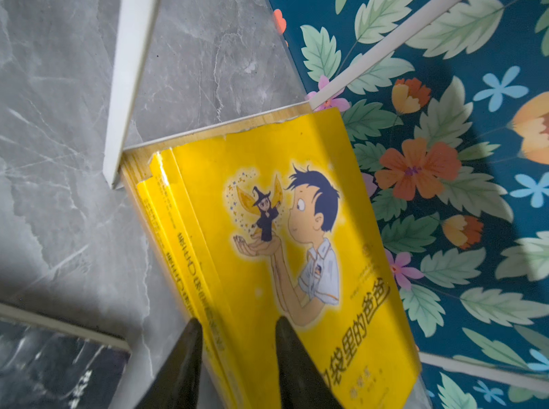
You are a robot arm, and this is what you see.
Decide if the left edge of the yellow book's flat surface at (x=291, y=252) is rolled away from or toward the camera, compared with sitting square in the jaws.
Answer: Toward the camera.
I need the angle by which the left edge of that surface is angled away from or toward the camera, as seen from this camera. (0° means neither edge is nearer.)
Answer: Toward the camera by 41°.
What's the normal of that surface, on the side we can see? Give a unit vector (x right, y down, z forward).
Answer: x=0.60, y=-0.13, z=-0.79
